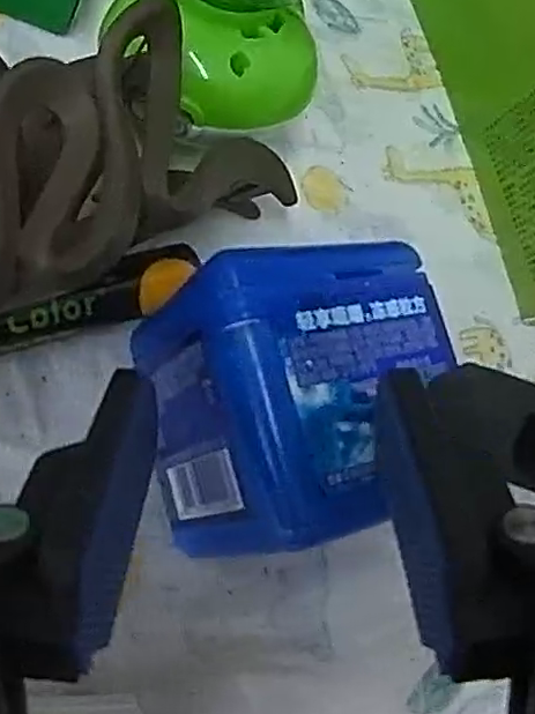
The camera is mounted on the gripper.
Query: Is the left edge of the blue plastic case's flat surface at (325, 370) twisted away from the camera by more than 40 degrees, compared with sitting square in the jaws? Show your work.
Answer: Normal (right, down, forward): x=0.45, y=-0.23, z=-0.86
Line between the fingertips: x=1.00, y=0.00, z=0.00
Result: No.
